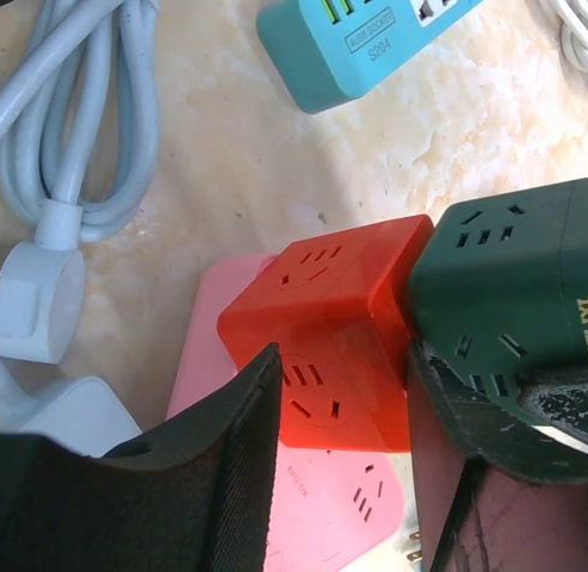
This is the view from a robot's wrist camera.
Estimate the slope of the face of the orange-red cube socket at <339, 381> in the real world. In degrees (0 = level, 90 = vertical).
67 deg
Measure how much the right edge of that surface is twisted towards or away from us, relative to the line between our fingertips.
25 deg towards us
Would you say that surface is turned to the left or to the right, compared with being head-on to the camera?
to the left
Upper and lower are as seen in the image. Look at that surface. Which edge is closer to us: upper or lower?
the upper edge
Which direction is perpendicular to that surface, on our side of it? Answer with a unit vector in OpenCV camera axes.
[-0.50, 0.39, -0.77]
